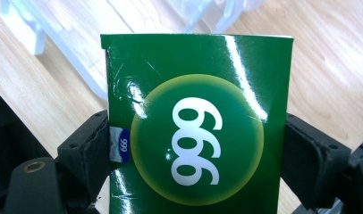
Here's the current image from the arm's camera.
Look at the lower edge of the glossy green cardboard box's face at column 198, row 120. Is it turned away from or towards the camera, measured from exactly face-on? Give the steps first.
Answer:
Normal (right, down, forward): x=0.00, y=0.12, z=-0.99
Result: Away from the camera.
